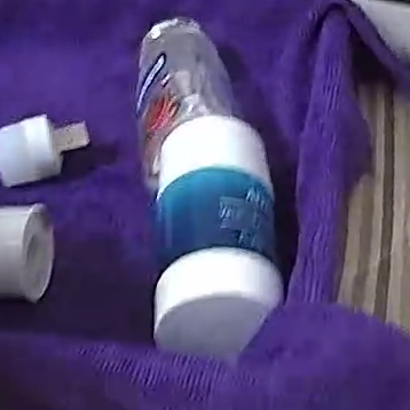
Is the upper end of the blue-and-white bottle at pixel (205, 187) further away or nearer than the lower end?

Further away

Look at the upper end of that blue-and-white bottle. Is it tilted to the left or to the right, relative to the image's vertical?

To the left

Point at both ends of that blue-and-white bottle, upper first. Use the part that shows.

(173, 18) and (232, 358)

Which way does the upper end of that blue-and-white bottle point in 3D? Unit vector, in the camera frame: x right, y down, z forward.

[-0.11, -0.68, 0.73]

